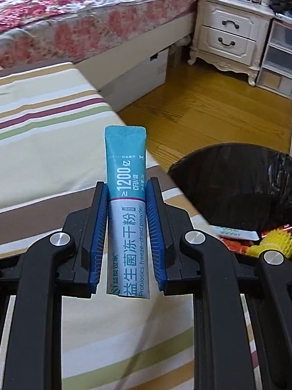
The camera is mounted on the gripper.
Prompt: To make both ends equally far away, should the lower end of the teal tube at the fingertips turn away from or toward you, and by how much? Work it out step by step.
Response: Ends: lower (128, 299); upper (126, 125)
Axis, upper to lower (right, down, forward): x=0.05, y=0.90, z=-0.43
Result: turn it 24 degrees away from me

